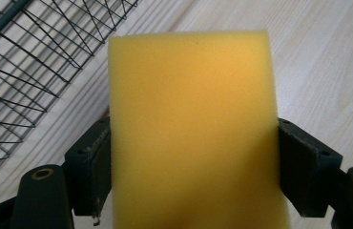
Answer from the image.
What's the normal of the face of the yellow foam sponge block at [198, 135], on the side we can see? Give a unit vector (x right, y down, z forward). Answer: (0.05, -0.05, -1.00)
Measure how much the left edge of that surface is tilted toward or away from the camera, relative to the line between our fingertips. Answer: Toward by 2 deg
